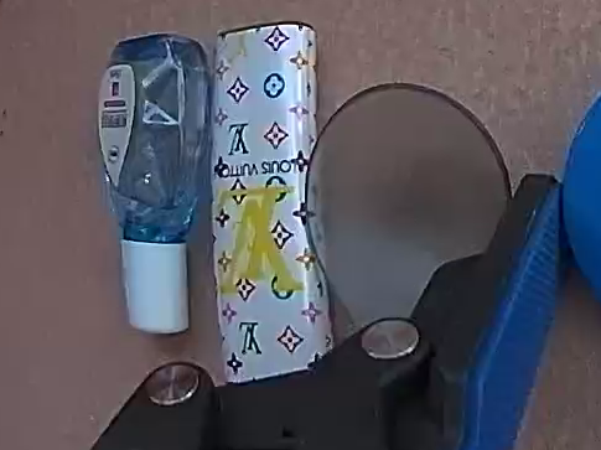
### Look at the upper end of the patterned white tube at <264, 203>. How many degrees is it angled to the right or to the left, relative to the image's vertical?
2° to the left

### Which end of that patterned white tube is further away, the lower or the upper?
the upper end

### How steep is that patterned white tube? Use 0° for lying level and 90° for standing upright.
0°

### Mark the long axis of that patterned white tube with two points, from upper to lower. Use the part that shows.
<265, 22> and <280, 382>

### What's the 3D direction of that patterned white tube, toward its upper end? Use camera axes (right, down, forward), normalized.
(-0.03, -0.99, 0.11)

